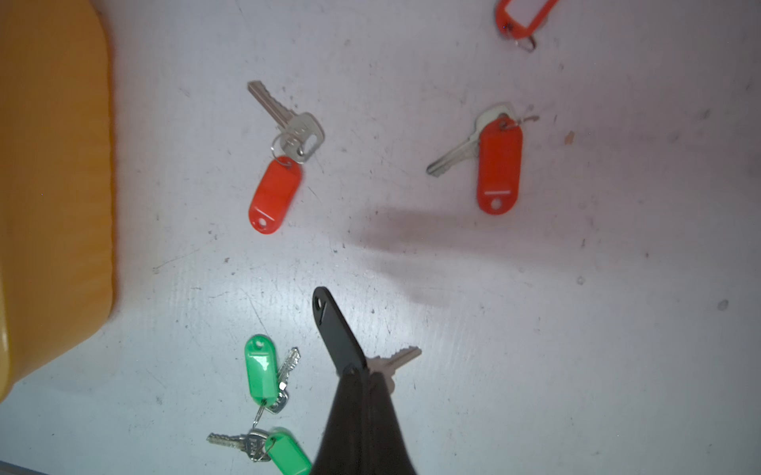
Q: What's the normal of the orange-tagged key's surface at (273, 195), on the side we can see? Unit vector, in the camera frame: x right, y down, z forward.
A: [-0.10, 0.12, -0.99]
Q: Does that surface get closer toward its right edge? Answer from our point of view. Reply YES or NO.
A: YES
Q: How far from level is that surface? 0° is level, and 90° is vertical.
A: 5°
